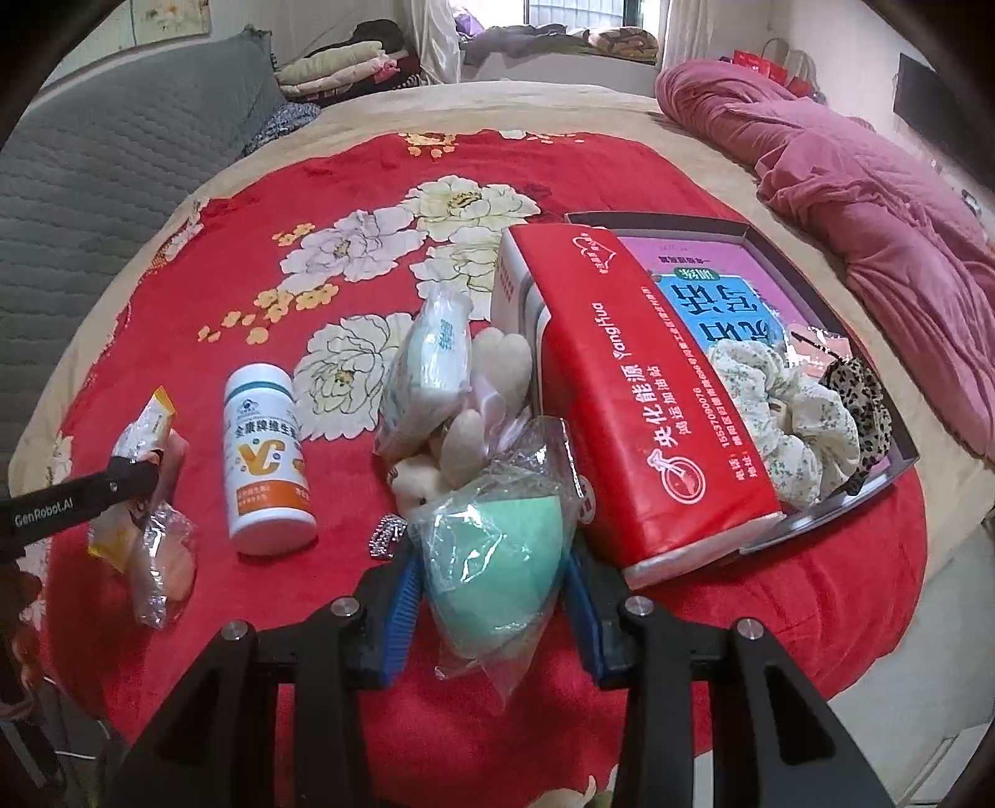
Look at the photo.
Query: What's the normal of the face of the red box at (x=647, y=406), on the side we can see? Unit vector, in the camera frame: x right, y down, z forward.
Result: (0.05, -0.59, -0.80)
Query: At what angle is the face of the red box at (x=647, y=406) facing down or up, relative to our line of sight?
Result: up by 39 degrees
